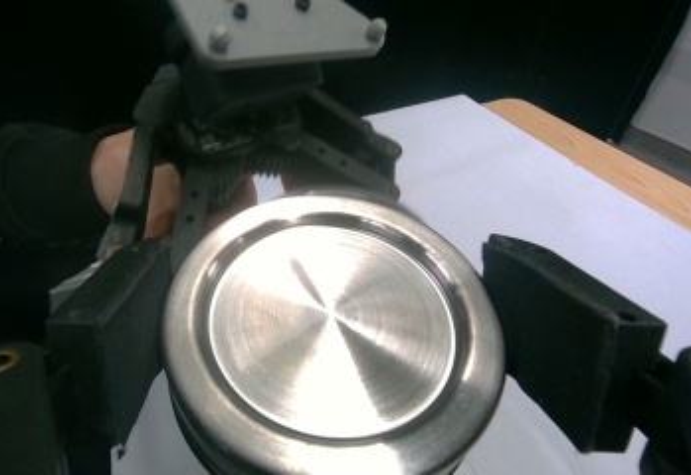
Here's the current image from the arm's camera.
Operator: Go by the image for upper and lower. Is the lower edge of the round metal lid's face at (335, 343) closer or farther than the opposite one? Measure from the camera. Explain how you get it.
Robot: Normal (right, down, forward): (0.14, -0.58, -0.80)
Result: closer
